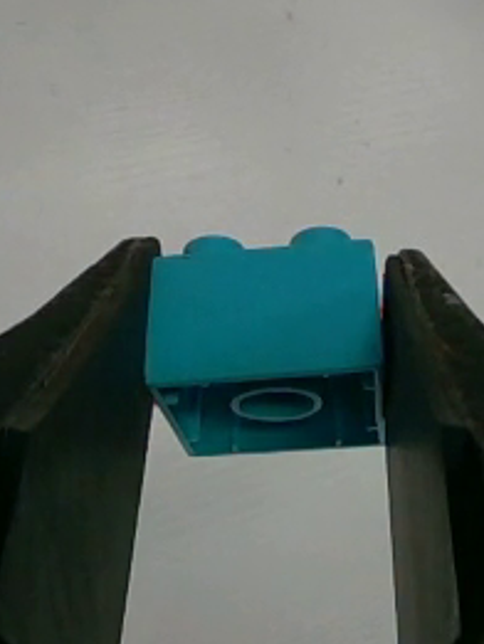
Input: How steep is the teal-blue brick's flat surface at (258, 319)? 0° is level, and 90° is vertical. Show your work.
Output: Normal (right, down, forward): x=-0.12, y=-0.36, z=-0.92
Up: x=0.42, y=0.05, z=-0.91
Result: 39°
